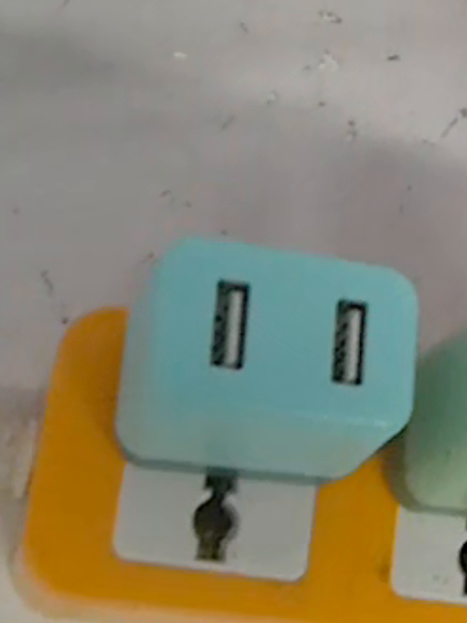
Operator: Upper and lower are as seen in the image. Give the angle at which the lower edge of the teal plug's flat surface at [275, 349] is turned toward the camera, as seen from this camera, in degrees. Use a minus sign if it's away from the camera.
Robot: 13
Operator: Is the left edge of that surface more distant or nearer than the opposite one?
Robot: nearer
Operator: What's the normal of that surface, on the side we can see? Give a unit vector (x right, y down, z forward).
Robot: (0.18, -0.24, -0.95)
